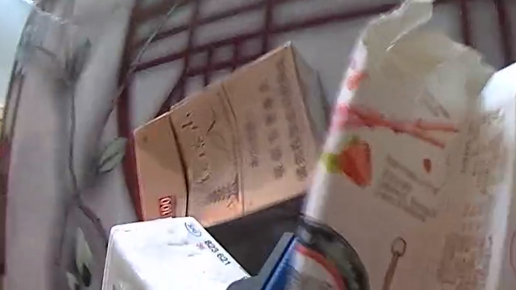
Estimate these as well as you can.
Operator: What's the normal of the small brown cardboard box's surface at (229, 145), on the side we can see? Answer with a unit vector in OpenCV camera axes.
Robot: [-0.55, -0.21, -0.81]
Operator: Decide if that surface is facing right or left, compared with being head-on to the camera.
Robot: left
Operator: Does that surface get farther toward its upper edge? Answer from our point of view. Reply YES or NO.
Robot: YES
